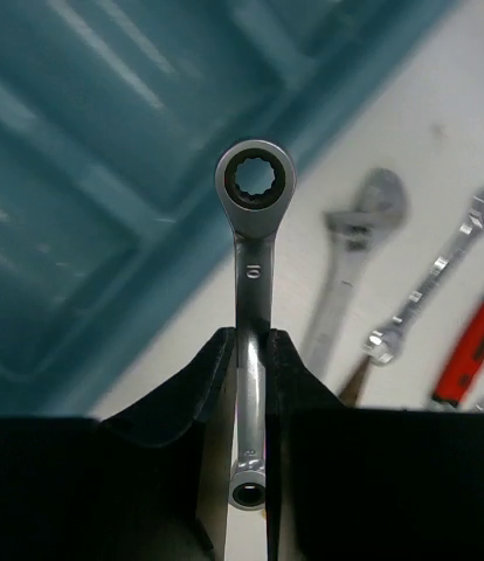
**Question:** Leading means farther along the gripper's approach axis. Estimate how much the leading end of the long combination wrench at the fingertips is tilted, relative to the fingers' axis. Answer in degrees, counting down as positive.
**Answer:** -65

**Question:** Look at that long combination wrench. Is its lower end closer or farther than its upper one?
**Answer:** farther

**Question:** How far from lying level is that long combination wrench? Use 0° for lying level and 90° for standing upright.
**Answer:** 10°

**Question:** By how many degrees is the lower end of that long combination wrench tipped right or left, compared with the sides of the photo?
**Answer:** left by 1°

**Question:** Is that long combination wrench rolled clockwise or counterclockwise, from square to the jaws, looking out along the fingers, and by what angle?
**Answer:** clockwise by 2°

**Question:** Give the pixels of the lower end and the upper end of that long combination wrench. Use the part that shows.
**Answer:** [249, 510] and [257, 139]

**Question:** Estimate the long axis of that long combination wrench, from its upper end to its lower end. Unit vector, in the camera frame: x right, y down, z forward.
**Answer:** [-0.01, 0.91, 0.41]

